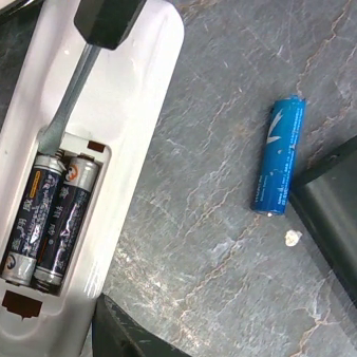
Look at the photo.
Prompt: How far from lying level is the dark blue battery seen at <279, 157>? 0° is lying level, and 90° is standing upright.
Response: 0°

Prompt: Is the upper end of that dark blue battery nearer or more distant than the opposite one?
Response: more distant

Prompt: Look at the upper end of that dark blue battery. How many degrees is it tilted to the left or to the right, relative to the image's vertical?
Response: to the right by 10°

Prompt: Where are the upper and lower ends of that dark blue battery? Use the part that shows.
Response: <290, 95> and <269, 215>

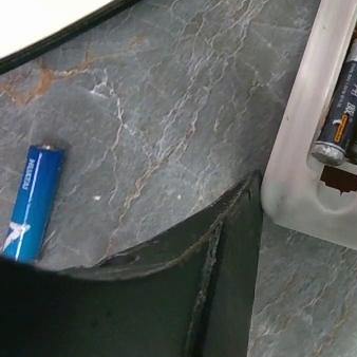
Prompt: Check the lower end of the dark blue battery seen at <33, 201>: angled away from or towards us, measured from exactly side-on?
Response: away from us

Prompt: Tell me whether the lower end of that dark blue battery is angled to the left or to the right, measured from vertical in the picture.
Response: to the left

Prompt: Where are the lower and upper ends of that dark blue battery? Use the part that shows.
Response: <17, 261> and <49, 145>

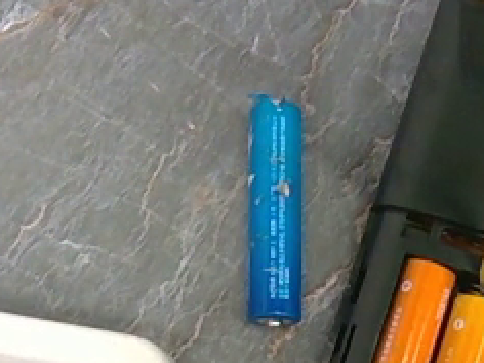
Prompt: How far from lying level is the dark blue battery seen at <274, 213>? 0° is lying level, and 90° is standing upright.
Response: 0°

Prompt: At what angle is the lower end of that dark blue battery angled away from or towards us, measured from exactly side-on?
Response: towards us by 20°

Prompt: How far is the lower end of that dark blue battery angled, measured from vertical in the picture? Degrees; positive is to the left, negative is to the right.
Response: 0

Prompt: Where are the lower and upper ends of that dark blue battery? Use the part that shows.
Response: <275, 325> and <274, 96>

